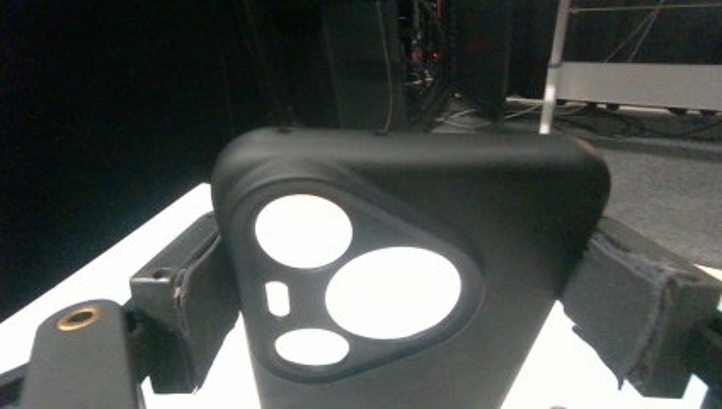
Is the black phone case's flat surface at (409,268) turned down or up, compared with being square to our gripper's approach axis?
down
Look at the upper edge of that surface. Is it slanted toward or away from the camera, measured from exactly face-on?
toward the camera
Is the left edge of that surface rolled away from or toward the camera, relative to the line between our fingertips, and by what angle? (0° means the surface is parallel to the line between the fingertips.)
4 deg toward the camera
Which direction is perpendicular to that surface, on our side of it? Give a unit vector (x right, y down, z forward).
(0.07, 0.45, -0.89)
